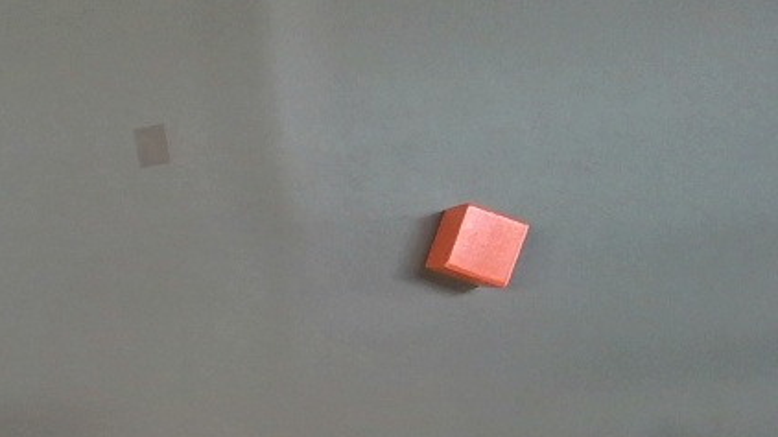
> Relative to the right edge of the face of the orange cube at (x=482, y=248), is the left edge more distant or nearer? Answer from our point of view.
nearer
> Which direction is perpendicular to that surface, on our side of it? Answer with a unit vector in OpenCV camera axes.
x=0.28, y=-0.07, z=-0.96
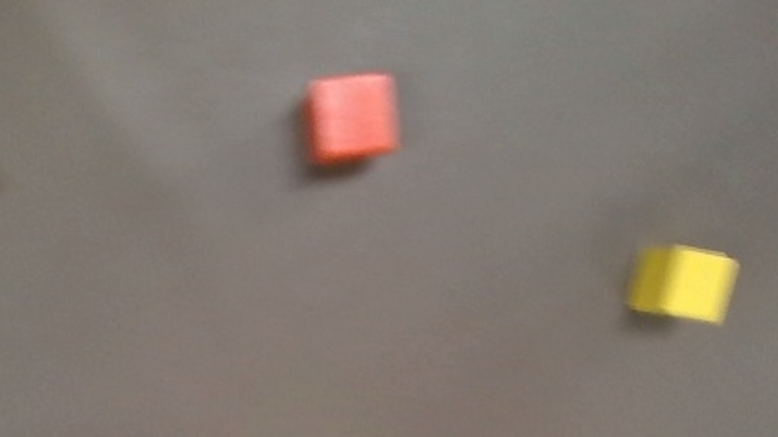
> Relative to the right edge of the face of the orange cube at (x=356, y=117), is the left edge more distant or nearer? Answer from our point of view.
nearer
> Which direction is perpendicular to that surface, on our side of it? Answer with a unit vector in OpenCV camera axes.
x=0.30, y=-0.05, z=-0.95
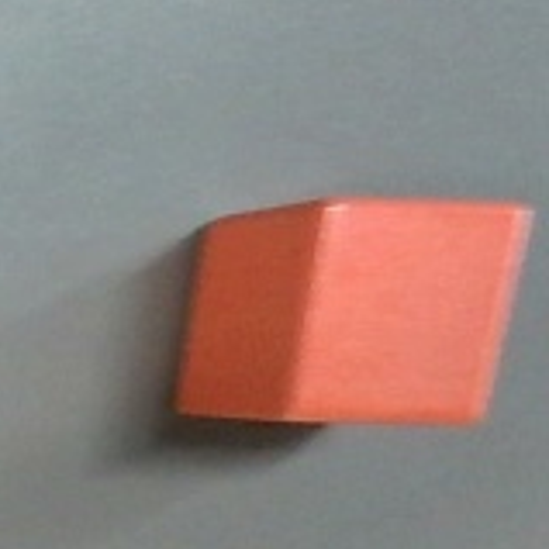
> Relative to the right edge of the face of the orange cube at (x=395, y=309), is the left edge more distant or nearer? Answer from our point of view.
nearer
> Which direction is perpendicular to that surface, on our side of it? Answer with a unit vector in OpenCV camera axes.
x=0.56, y=-0.02, z=-0.83
